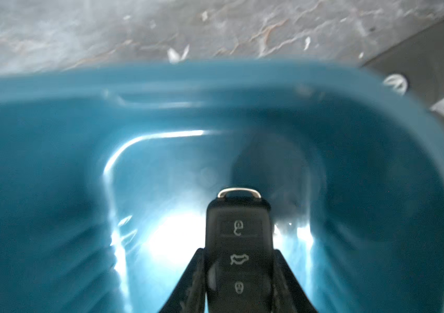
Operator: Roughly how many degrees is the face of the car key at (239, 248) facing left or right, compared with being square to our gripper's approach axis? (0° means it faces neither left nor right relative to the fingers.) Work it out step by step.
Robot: Normal (right, down, forward): (-0.11, -0.31, -0.94)
Fingers: (0.11, -0.44, 0.89)
Result: 0°
